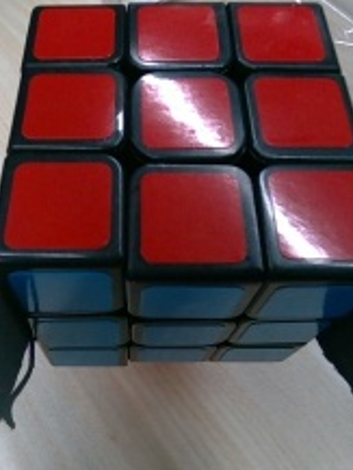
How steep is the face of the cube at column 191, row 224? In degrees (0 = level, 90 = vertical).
6°.
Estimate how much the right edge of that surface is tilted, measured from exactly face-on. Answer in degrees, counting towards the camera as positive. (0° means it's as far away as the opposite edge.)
-8
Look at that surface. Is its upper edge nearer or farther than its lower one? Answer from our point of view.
Farther.
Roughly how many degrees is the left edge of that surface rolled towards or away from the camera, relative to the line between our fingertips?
0°.
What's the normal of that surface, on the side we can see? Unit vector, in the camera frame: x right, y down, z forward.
(0.10, -0.41, -0.91)
